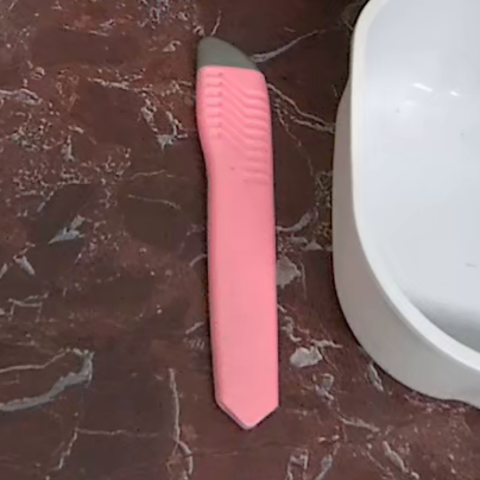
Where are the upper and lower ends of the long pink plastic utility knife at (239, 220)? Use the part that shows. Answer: (230, 37) and (249, 428)
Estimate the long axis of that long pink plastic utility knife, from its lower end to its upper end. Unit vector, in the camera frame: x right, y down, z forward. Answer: [-0.03, -0.94, 0.34]
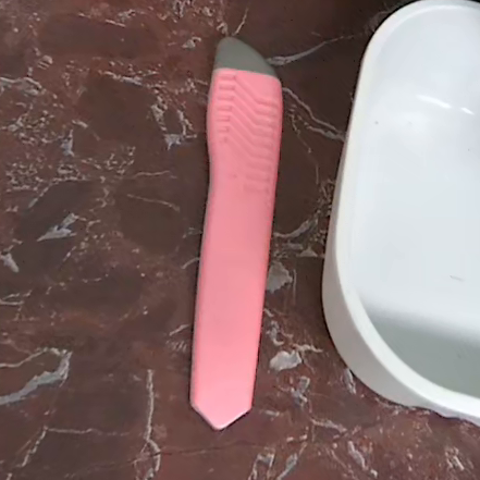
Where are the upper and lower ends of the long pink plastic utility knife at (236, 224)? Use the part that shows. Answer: (251, 40) and (221, 428)
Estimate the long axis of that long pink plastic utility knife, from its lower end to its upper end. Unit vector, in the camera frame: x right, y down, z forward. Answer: [0.07, -0.96, 0.25]
